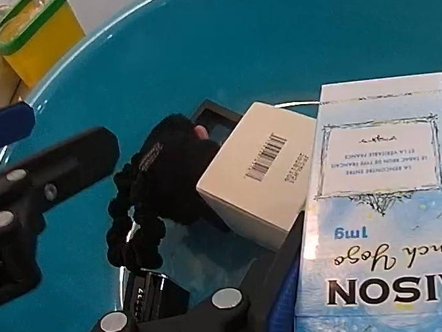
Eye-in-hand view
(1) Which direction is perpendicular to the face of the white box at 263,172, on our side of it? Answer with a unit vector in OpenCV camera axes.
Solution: x=-0.40, y=-0.50, z=-0.77
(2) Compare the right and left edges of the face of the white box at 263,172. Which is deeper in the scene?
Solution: left
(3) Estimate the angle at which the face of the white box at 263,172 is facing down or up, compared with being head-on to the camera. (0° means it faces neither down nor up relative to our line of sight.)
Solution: up by 31°
